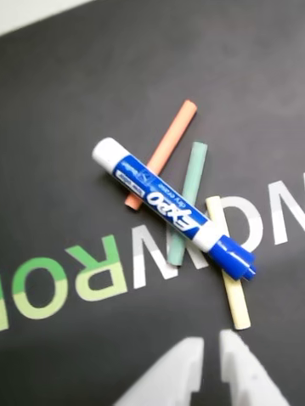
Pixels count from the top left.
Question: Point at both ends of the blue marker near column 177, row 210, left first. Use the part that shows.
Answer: column 98, row 143 and column 253, row 275

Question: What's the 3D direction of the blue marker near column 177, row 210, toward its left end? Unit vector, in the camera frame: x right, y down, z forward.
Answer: (-0.73, -0.64, 0.26)

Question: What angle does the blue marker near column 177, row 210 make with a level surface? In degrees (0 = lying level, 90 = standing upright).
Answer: 1°.

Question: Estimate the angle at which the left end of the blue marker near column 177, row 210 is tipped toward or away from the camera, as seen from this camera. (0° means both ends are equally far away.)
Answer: Away from the camera by 11°.

